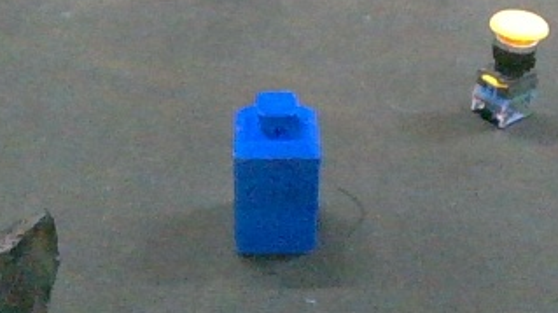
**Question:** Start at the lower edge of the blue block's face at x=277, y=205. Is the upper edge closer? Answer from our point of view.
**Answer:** Yes.

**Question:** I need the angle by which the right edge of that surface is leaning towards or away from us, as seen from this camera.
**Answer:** 5 degrees away from us.

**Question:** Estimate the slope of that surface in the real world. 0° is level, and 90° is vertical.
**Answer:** 89 degrees.

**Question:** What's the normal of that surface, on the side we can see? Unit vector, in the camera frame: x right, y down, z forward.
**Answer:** [0.07, 0.60, -0.80]

